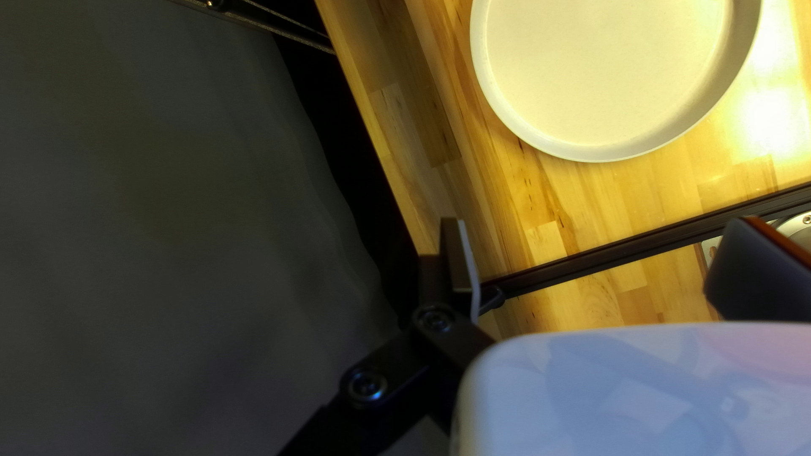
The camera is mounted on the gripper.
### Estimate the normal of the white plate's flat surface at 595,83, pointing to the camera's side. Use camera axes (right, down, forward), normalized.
x=-0.14, y=0.25, z=-0.96

